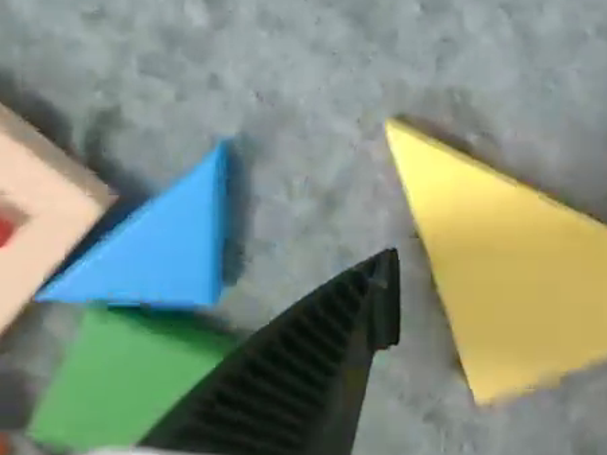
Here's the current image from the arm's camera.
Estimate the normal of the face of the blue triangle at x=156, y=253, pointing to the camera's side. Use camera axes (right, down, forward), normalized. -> [-0.03, 0.35, -0.94]
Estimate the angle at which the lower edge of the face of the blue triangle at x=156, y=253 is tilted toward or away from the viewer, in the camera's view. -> Away from the viewer by 23°
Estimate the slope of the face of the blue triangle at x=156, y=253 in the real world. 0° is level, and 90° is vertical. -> 1°
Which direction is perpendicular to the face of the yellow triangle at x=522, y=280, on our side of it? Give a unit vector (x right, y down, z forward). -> [-0.04, 0.35, -0.94]
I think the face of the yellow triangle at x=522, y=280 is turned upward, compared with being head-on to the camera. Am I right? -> No
